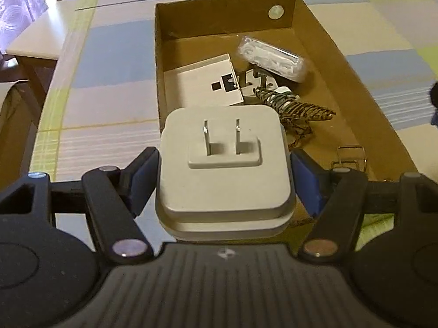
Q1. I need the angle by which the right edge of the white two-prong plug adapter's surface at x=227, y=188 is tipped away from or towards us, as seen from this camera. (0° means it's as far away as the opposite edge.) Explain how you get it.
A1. Normal (right, down, forward): (-0.05, -0.51, -0.86)
Result: towards by 2 degrees

